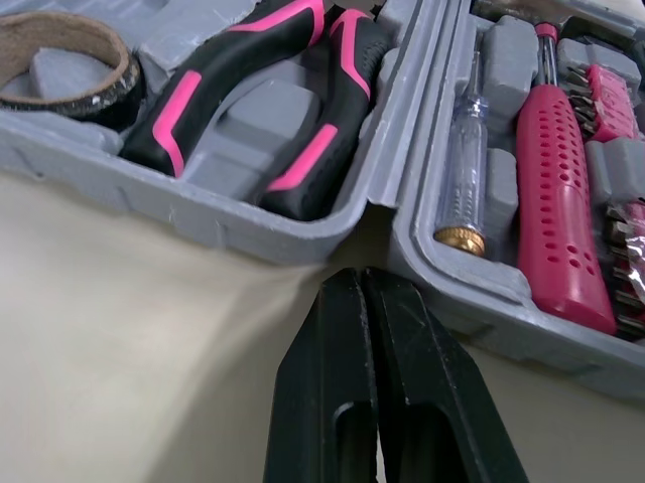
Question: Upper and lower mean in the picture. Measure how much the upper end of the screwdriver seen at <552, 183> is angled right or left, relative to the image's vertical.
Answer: 5° left

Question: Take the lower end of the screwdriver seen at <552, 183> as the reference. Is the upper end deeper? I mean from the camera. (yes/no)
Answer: Yes

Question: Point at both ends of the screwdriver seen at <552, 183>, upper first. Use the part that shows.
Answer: <536, 25> and <566, 333>

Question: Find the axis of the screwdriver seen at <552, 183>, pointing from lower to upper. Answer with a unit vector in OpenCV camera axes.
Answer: [0.28, -0.76, 0.59]

